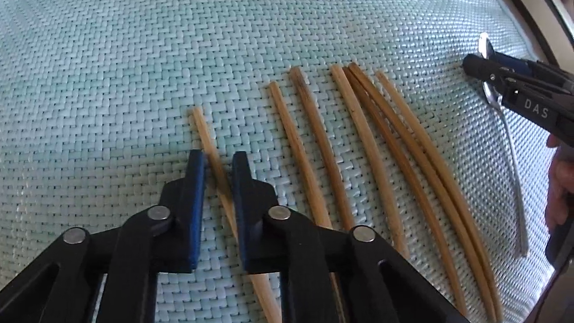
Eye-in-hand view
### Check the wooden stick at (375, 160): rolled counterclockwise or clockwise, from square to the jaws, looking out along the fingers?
CCW.

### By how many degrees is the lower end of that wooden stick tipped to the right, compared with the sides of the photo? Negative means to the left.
20

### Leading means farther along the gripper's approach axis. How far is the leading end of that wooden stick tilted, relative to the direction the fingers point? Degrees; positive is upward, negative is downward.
45

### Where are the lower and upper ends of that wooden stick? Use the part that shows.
(404, 259) and (333, 65)

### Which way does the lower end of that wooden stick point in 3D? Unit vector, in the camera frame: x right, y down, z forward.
(0.31, 0.93, -0.18)

